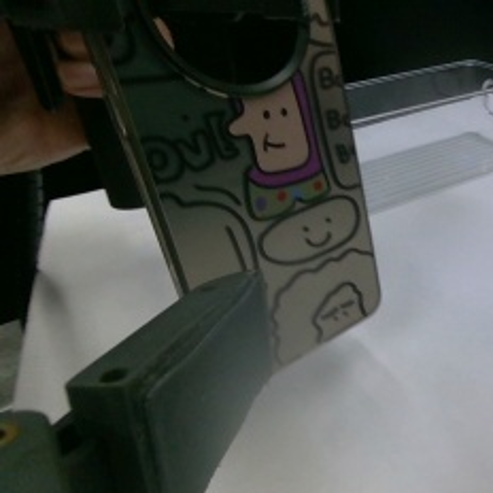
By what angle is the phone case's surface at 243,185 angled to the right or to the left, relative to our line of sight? Right by 23°.
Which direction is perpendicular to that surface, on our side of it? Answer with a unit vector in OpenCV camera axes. [0.39, 0.17, -0.90]
